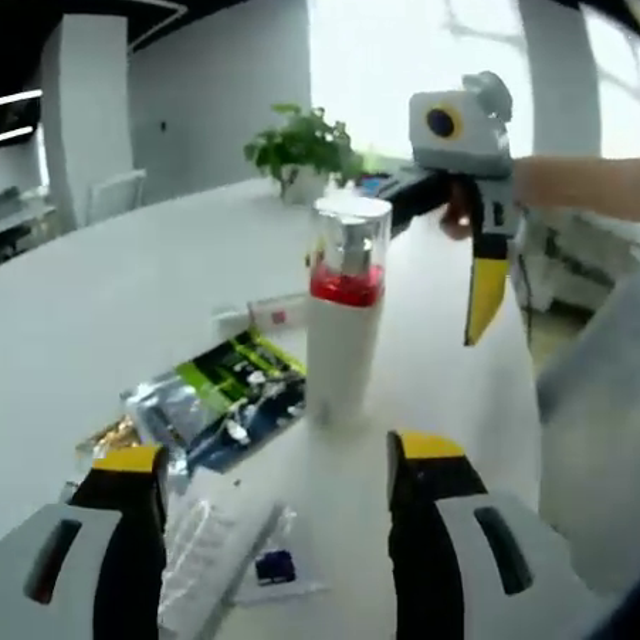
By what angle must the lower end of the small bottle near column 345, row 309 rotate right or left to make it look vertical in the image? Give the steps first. Ends: lower column 328, row 423; upper column 355, row 194
Result: turn it right by 7°
